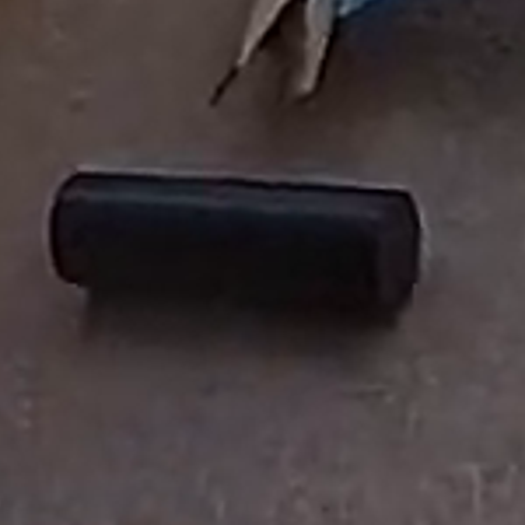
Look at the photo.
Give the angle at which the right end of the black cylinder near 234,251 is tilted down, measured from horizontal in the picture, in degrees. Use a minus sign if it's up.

5

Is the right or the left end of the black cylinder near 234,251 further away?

Left

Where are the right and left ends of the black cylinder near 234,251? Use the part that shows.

422,269 and 46,233

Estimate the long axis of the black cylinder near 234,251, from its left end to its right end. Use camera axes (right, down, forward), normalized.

x=0.92, y=0.09, z=-0.39

